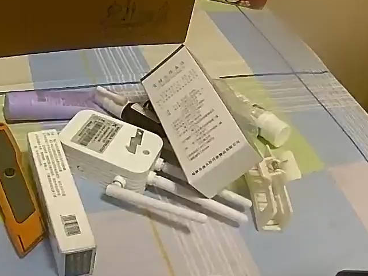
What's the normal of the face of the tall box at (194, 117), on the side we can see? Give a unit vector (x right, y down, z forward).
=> x=-0.51, y=-0.44, z=-0.74
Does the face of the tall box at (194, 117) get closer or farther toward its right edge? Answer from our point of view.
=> Closer
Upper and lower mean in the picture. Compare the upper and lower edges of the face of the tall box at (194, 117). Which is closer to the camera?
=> The lower edge
